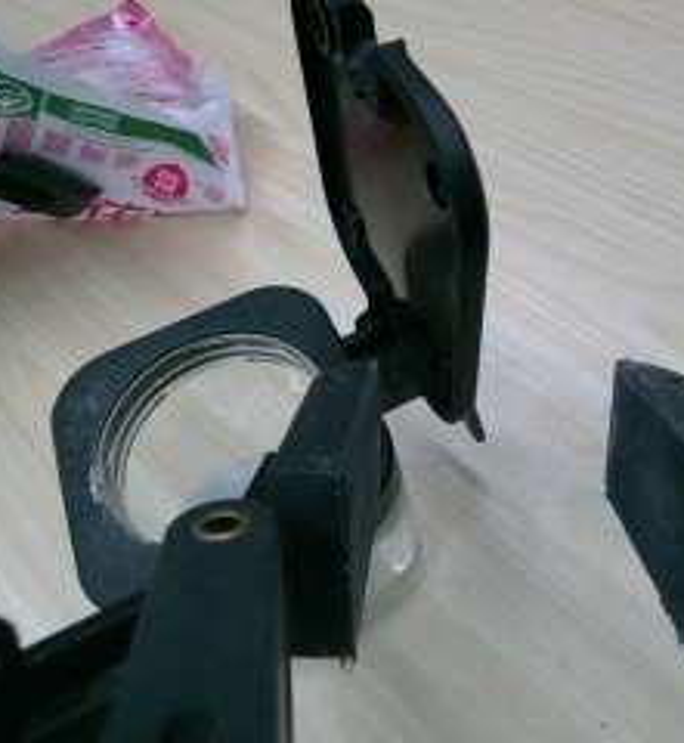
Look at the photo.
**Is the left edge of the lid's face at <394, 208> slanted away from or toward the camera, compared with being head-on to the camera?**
away

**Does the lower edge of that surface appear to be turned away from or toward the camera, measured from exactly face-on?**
away

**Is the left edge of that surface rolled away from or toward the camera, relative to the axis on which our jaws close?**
away

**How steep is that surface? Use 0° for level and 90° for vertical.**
86 degrees

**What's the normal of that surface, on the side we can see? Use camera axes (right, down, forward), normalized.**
[-0.93, 0.37, -0.09]

